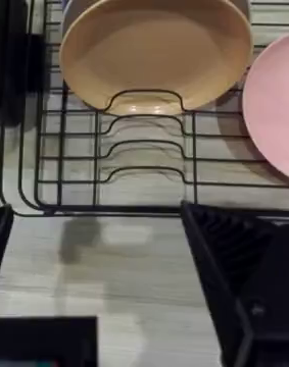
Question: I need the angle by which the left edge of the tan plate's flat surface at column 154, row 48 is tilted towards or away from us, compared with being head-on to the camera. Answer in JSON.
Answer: {"direction": "towards", "degrees": 3}

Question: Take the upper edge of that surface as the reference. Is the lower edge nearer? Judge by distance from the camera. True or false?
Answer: False

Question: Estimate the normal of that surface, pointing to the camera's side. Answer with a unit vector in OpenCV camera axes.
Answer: x=0.01, y=0.90, z=-0.44

